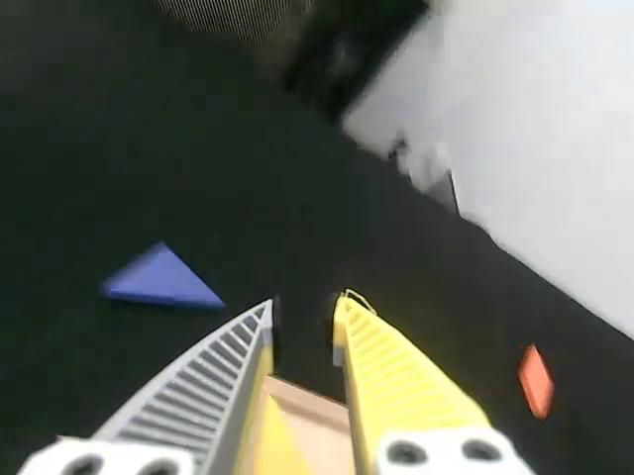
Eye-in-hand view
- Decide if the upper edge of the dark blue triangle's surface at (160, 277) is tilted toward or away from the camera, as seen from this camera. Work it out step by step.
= Normal (right, down, forward): x=0.43, y=-0.72, z=-0.55
Result: away
